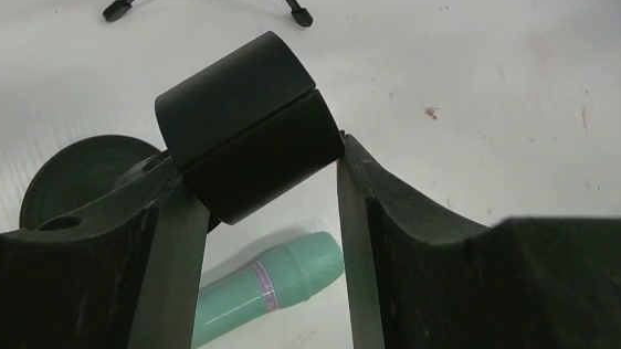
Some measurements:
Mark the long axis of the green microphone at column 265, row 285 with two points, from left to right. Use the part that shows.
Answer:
column 185, row 325 and column 339, row 247
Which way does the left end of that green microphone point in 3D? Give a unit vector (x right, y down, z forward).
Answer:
x=-0.88, y=0.38, z=-0.29
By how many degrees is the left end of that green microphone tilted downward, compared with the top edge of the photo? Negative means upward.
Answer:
27
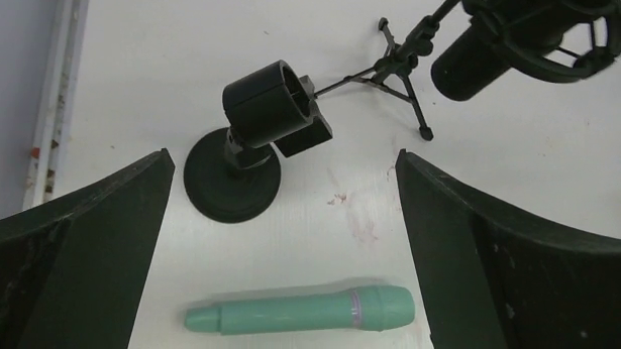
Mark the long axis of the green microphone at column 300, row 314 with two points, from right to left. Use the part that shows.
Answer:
column 414, row 305 and column 185, row 322
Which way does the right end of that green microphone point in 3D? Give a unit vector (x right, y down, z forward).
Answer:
x=0.99, y=-0.03, z=0.13
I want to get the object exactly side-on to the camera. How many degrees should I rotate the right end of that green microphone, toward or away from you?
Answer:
Turn it toward me by 6 deg.
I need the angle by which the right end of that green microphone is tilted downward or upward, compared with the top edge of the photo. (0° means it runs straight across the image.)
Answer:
Up by 4 deg.
